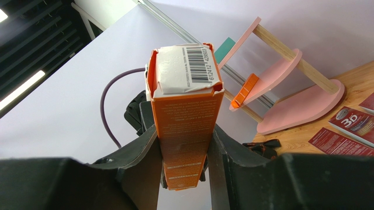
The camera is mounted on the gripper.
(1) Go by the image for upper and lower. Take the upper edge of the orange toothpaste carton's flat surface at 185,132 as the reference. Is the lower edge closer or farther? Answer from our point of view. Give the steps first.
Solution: Normal (right, down, forward): x=0.10, y=0.75, z=-0.65
Result: farther
